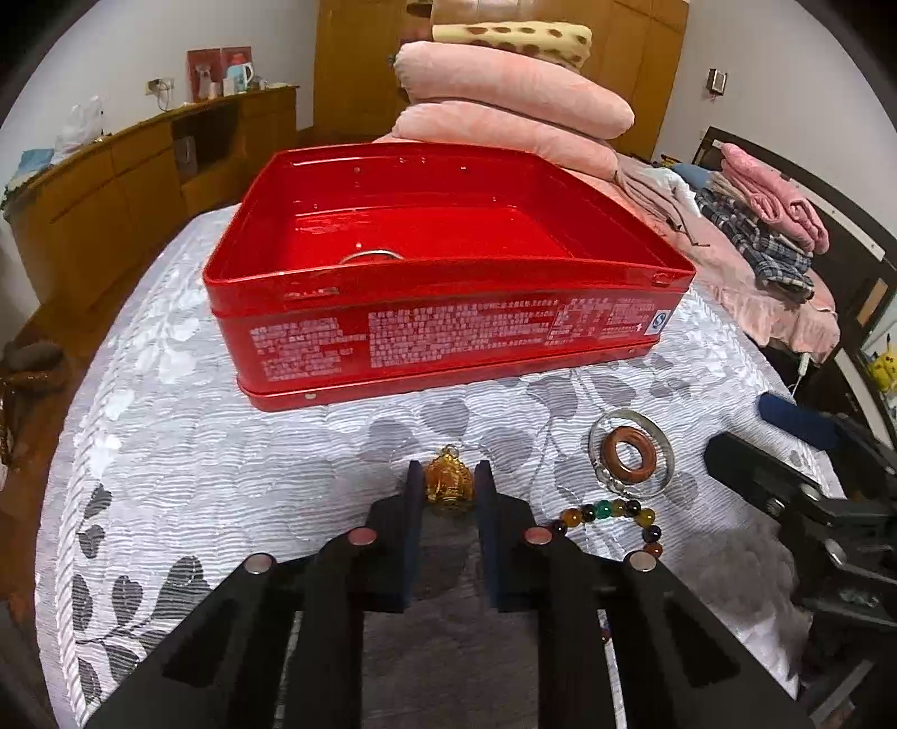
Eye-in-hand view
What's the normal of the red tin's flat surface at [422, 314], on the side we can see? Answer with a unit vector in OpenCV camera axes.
x=0.29, y=0.71, z=-0.64
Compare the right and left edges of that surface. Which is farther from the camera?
right
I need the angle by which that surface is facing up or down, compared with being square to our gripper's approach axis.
down by 36 degrees
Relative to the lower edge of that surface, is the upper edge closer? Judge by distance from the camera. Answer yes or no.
yes
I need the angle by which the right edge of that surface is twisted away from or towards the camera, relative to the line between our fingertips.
away by 16 degrees
